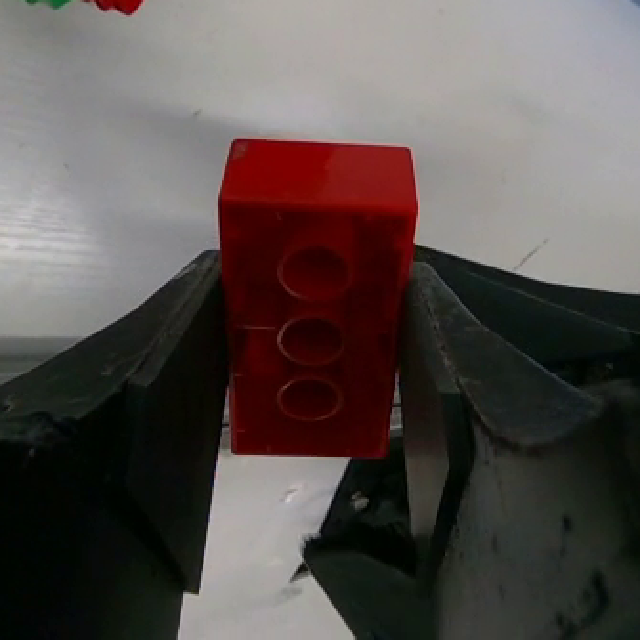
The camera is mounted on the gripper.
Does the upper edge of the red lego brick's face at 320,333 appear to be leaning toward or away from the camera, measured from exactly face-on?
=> Toward the camera.
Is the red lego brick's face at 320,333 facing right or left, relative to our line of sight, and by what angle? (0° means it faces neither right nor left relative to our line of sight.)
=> 1° left.
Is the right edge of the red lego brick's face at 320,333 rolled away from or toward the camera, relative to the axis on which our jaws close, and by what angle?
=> 2° away from the camera.
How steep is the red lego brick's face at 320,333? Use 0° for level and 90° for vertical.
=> 39°.
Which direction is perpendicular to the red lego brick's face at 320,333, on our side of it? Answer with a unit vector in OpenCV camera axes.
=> x=-0.01, y=0.68, z=-0.73
